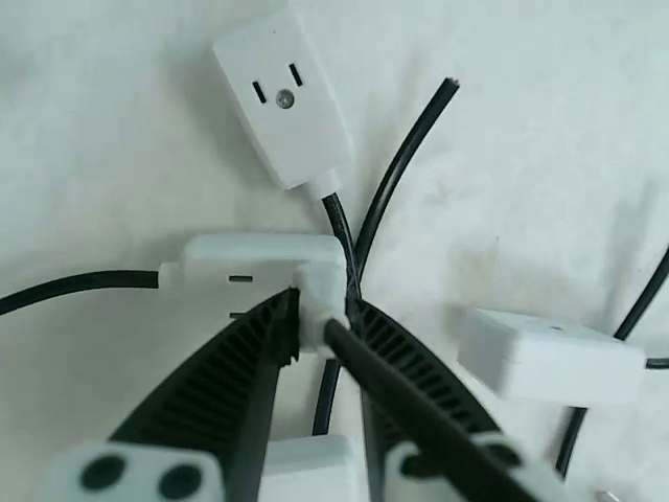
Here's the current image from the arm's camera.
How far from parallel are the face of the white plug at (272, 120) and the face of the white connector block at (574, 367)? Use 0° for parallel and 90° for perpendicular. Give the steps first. Normal (right, down, forward): [0.10, 0.07, -0.99]
Other normal: [0.14, 0.06, -0.99]
Result: 2°.
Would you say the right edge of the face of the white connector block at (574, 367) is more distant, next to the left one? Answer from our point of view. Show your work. Normal (right, down, forward): [0.14, 0.06, -0.99]
Result: Yes.
